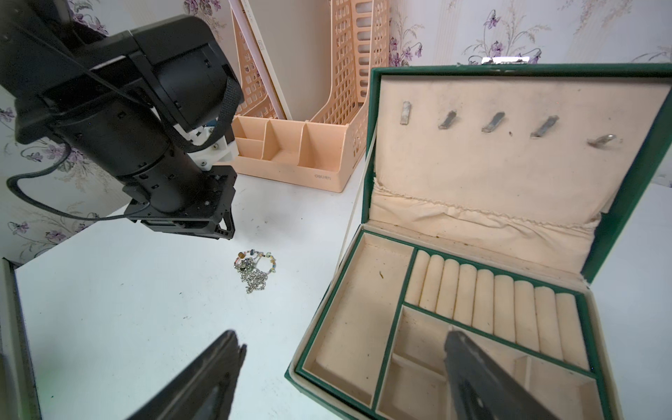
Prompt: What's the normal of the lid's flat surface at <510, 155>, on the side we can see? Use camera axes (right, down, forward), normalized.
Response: [-0.45, 0.37, -0.81]

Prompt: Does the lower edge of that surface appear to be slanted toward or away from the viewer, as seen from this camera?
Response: away from the viewer

